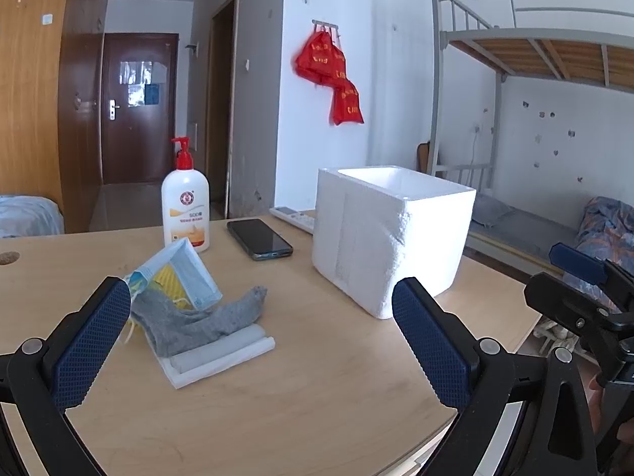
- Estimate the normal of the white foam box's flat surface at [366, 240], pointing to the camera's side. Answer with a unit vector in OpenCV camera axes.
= (-0.83, 0.15, -0.54)
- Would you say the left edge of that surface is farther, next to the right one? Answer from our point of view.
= Yep.
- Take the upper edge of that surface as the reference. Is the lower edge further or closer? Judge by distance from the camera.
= Further.
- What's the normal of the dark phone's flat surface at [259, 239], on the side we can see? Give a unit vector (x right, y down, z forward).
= (0.10, -0.92, -0.39)
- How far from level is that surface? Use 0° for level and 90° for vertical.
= 1 deg.
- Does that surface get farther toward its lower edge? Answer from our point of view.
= Nope.
